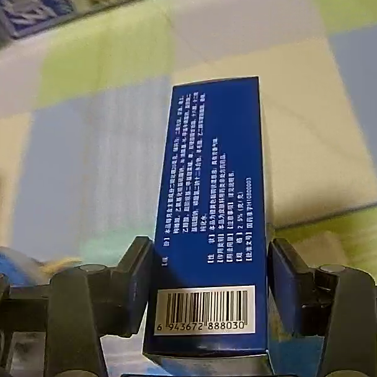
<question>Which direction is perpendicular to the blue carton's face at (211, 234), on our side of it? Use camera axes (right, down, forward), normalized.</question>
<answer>(-0.20, -0.54, -0.82)</answer>
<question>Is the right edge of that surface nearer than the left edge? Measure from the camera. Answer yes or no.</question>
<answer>Yes.</answer>
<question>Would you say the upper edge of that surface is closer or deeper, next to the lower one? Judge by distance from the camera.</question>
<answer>Deeper.</answer>
